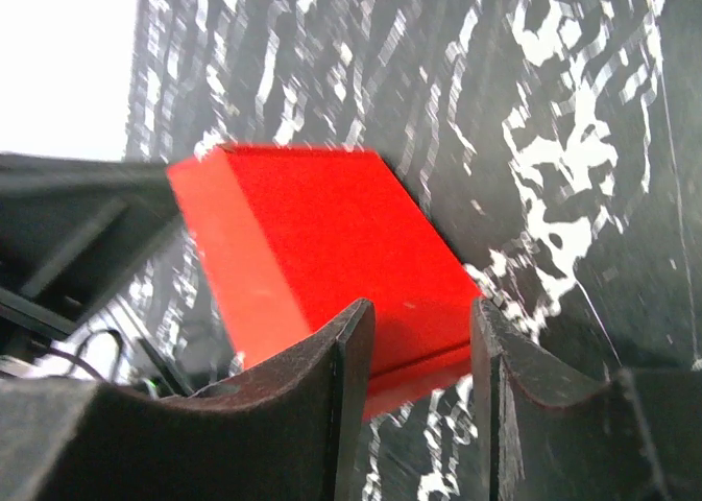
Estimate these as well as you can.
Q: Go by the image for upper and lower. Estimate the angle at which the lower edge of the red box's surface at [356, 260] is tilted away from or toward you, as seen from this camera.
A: 45 degrees toward.
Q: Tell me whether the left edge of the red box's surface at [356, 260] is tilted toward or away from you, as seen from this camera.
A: Toward.
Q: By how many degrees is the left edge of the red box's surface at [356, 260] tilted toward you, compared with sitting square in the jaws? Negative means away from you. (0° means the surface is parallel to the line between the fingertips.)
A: 24
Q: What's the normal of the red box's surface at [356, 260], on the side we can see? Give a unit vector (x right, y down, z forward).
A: x=0.28, y=-0.70, z=-0.66
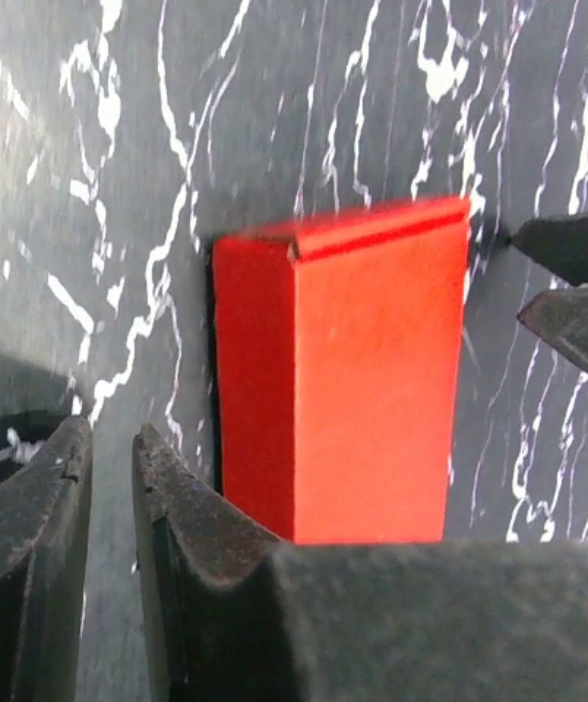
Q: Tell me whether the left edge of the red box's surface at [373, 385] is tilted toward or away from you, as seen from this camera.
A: Toward.
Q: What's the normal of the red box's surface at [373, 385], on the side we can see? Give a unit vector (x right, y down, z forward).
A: x=0.77, y=0.21, z=-0.61
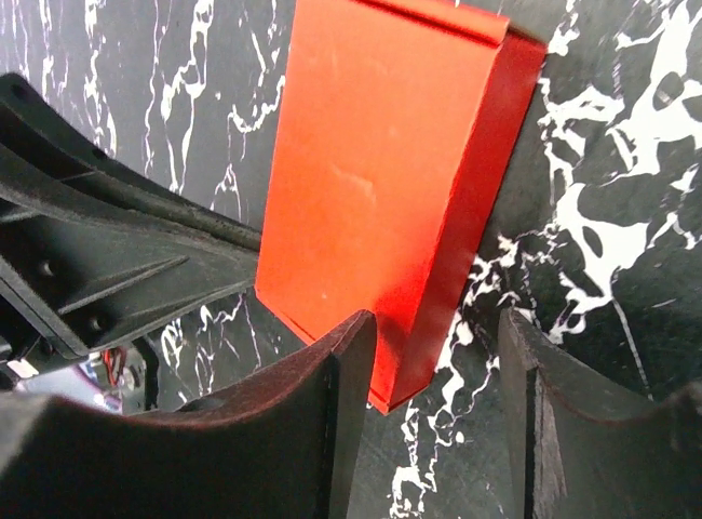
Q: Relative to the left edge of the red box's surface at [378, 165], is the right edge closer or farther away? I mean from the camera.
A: Closer.
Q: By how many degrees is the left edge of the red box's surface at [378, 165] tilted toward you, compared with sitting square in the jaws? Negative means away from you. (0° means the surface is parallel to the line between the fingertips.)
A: -36
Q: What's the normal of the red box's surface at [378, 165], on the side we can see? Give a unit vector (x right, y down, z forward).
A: x=-0.74, y=0.19, z=-0.65
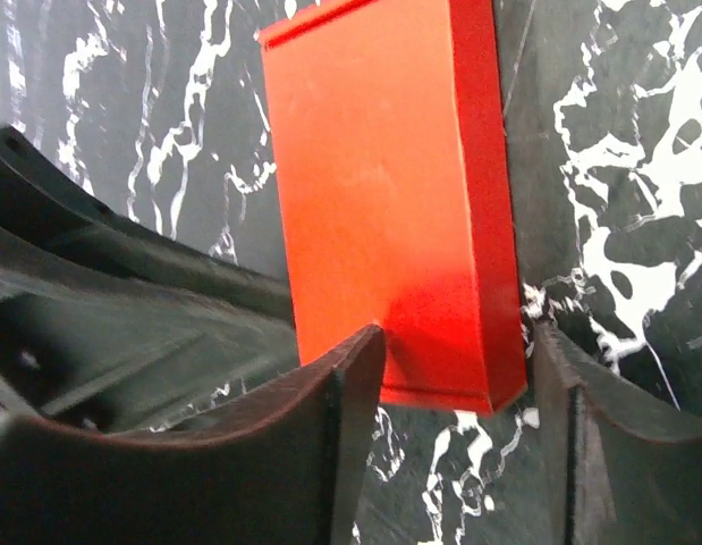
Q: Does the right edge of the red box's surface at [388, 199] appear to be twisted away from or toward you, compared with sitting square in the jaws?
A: Toward.
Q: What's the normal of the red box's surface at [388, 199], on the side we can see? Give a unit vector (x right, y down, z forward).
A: x=-0.71, y=0.13, z=-0.69
